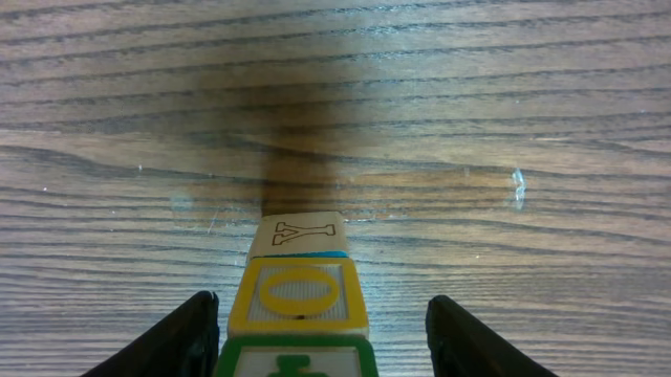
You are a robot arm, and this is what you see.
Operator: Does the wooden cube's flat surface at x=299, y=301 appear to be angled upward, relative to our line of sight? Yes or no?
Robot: Yes.
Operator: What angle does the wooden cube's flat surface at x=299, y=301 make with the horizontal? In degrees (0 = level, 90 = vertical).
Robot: 87°.
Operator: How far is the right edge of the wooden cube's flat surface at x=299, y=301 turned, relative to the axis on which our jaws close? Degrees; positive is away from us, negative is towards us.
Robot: 0
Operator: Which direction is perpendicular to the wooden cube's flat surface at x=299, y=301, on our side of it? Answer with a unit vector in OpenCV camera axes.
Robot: (0.01, -0.93, -0.36)
